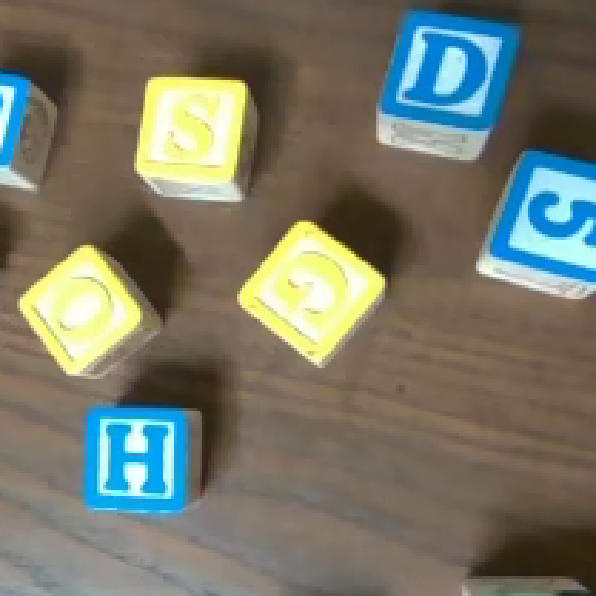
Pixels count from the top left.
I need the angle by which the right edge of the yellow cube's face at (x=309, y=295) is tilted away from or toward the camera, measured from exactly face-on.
4 deg toward

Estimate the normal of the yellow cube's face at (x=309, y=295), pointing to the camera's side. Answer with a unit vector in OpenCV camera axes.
x=-0.08, y=-0.13, z=-0.99

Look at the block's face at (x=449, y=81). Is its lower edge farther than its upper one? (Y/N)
N

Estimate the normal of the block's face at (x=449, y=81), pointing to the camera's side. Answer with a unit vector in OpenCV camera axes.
x=-0.07, y=-0.12, z=-0.99

